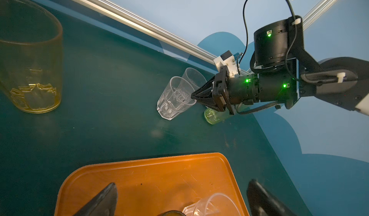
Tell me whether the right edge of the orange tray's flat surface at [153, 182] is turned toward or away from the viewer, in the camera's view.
away
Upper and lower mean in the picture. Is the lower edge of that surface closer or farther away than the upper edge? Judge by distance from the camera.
closer
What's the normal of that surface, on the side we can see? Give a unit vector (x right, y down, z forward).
[0.53, -0.57, -0.63]
